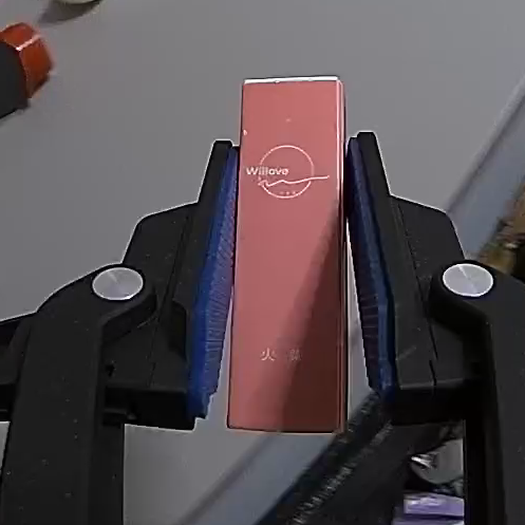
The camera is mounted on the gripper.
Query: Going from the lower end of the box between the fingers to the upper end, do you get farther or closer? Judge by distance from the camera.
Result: Farther.
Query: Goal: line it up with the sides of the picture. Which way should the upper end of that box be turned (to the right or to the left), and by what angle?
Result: Turn it left by 4°.
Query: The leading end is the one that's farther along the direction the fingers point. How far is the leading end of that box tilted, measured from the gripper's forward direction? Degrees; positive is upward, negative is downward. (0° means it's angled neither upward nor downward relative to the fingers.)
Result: 43
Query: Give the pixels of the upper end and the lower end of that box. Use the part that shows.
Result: <300, 77> and <276, 431>
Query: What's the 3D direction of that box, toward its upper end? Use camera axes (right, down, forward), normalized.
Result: x=0.08, y=-0.99, z=0.15
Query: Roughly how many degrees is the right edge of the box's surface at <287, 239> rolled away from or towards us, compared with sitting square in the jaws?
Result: Towards by 6°.
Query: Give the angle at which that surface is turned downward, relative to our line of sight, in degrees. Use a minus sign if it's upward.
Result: -12
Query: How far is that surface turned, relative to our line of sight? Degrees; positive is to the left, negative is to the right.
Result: 6
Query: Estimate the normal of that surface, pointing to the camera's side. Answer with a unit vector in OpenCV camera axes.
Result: x=-0.15, y=-0.17, z=-0.97
